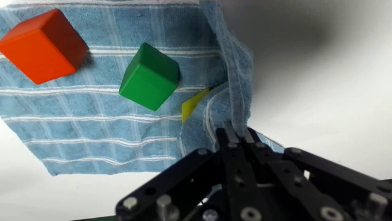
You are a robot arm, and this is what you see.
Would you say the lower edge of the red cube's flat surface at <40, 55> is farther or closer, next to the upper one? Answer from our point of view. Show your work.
Normal (right, down, forward): [0.08, 0.71, -0.70]
Result: farther
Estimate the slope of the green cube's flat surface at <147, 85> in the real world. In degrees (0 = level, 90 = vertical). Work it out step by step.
Normal (right, down, forward): [0.09, 0.69, -0.71]
Up: [0.05, 0.71, -0.71]
Result: 2°
